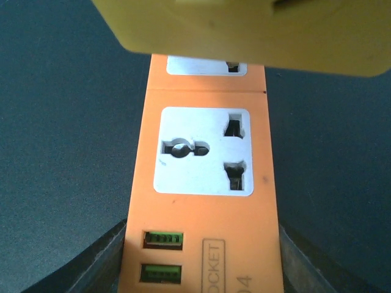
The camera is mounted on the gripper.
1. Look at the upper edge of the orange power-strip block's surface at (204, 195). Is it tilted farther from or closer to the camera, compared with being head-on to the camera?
Farther from the camera
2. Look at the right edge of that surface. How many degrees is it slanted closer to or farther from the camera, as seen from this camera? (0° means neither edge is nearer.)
0 deg
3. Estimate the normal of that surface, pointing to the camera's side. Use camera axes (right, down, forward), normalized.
(-0.03, -0.34, -0.94)
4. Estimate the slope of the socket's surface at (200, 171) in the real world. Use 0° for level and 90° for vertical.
3 deg
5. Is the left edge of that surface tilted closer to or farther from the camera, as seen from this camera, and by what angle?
1 deg farther from the camera
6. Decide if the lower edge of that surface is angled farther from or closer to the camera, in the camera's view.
Closer to the camera
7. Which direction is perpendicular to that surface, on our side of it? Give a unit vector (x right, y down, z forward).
(-0.03, -0.35, -0.94)
